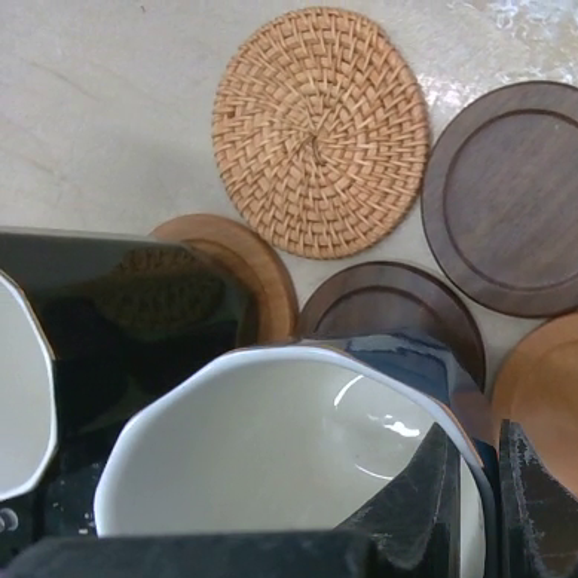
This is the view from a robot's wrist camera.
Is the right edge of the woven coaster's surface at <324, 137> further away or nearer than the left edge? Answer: Nearer.
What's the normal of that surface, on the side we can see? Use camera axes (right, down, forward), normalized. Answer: [-0.51, 0.09, -0.85]
